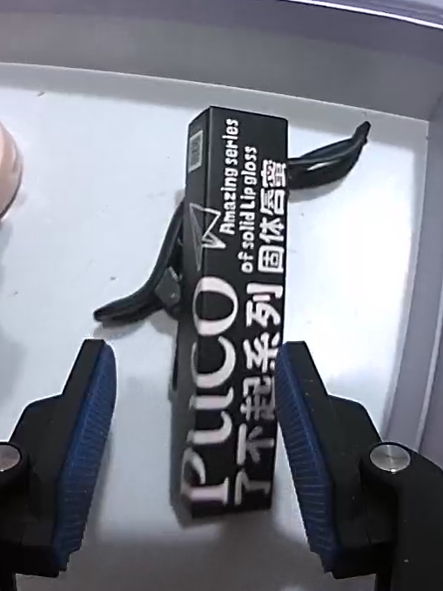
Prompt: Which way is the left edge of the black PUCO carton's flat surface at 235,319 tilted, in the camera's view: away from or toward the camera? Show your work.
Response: Normal (right, down, forward): x=0.28, y=0.03, z=-0.96
Result: toward

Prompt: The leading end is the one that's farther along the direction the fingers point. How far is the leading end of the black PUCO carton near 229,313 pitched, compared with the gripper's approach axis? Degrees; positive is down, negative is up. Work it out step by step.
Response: Ends: upper 237,108; lower 217,518
Axis, lower to upper (right, down, forward): x=0.05, y=-1.00, z=-0.02
Fingers: x=-0.05, y=-0.40, z=0.91
Result: -67

